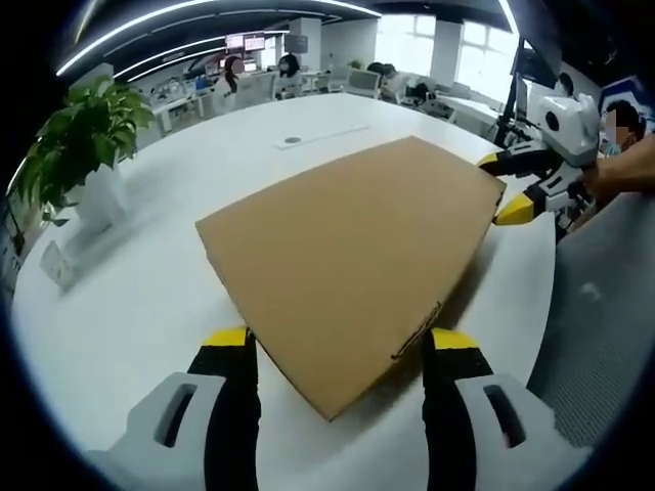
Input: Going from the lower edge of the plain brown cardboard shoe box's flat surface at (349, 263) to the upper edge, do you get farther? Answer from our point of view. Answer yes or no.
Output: Yes
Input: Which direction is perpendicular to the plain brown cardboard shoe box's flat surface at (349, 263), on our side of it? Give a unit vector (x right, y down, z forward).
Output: x=0.01, y=-0.65, z=-0.76
